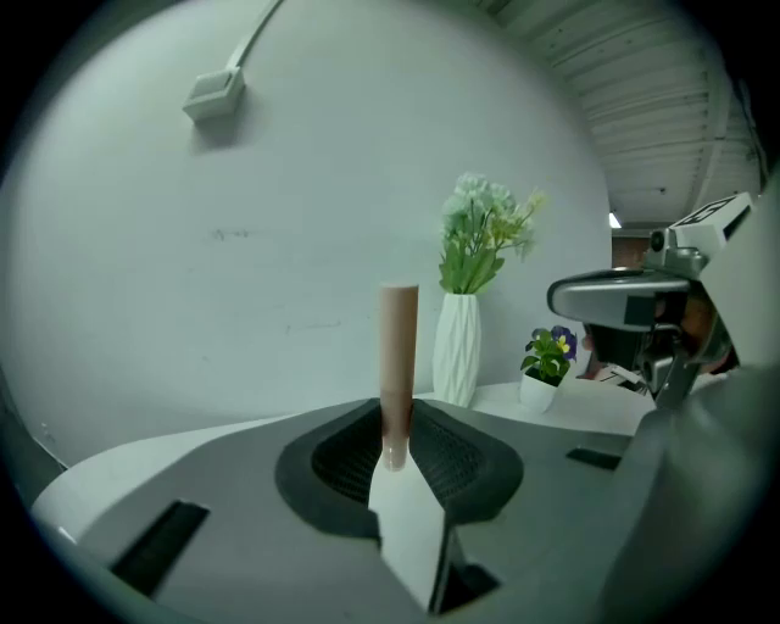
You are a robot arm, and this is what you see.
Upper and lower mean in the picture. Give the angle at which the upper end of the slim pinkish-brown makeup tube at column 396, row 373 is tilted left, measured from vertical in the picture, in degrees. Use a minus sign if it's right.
-1
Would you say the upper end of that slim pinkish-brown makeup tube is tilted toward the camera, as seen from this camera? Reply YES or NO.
YES
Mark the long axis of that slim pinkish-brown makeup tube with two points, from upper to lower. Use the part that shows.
column 397, row 285 and column 395, row 469
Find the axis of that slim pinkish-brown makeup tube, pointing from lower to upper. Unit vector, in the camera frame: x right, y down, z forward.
[-0.01, -0.97, -0.26]
